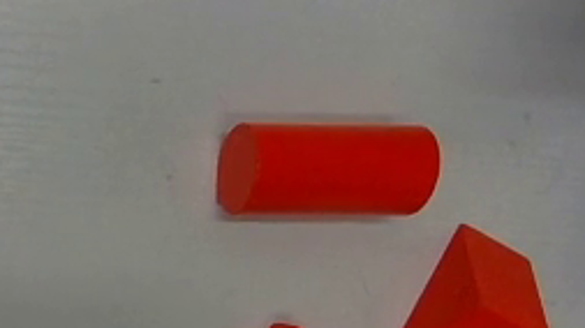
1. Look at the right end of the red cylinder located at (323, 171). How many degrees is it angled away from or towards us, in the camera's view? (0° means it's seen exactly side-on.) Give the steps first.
Ends: right (440, 169); left (217, 172)
Axis, left to right (right, down, forward): [0.90, 0.03, 0.44]
Result: away by 28 degrees
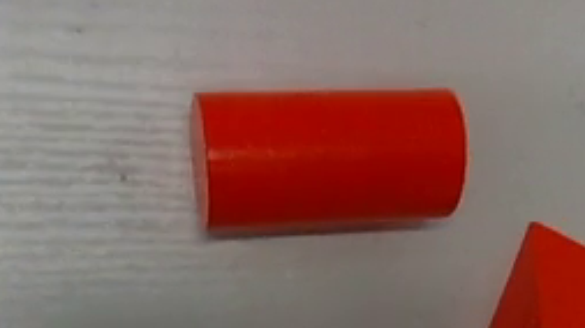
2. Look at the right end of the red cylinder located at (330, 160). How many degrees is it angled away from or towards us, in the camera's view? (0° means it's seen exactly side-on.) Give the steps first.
Ends: right (466, 151); left (194, 170)
Axis, left to right (right, down, forward): [0.97, -0.08, 0.22]
Result: away by 15 degrees
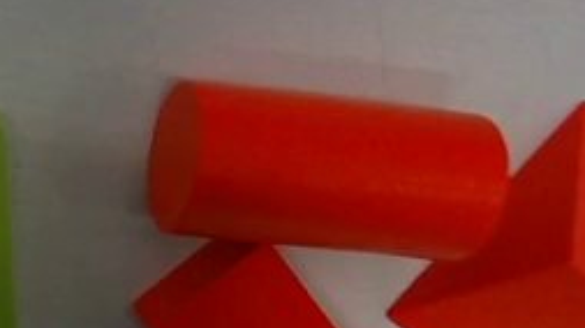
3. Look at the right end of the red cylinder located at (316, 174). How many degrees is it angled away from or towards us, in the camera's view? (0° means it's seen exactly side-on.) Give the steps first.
Ends: right (504, 199); left (149, 153)
Axis, left to right (right, down, forward): [0.89, 0.15, 0.43]
Result: away by 28 degrees
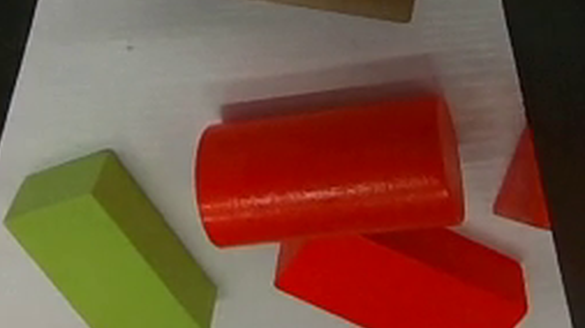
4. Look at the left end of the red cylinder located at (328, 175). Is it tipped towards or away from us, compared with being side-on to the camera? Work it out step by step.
Ends: left (196, 193); right (459, 157)
Axis, right to left (right, down, forward): [-0.97, 0.12, 0.22]
Result: away
